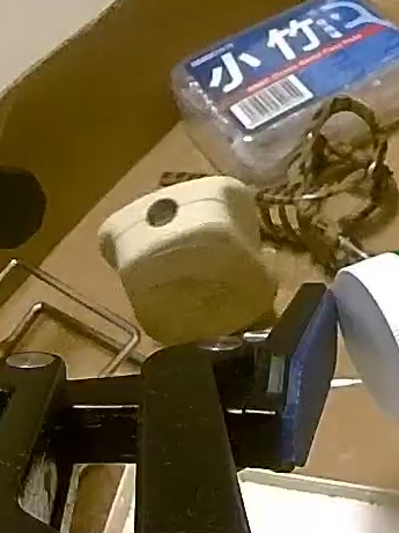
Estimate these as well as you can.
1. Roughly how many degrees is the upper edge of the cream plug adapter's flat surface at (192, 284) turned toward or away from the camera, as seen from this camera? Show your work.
Normal (right, down, forward): [0.14, 0.65, -0.75]
Result: 42° toward
